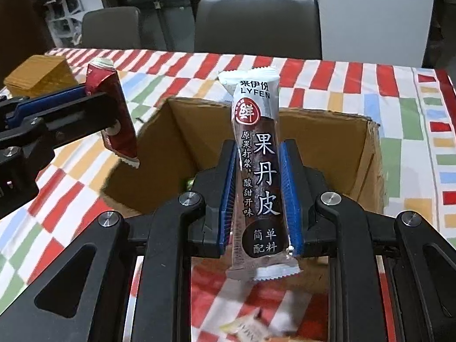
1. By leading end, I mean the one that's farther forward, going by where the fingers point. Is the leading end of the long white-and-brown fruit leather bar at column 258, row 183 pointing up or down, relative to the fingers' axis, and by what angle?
Up by 41°.
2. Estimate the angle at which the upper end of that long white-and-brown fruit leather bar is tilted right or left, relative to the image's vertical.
Left by 2°.
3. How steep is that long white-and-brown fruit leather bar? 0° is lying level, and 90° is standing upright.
22°.
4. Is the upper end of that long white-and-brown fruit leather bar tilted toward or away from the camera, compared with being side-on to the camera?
Away.
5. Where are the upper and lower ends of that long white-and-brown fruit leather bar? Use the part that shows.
column 254, row 68 and column 263, row 295
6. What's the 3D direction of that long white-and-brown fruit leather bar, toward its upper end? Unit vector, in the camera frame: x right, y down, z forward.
[0.01, -0.97, 0.23]
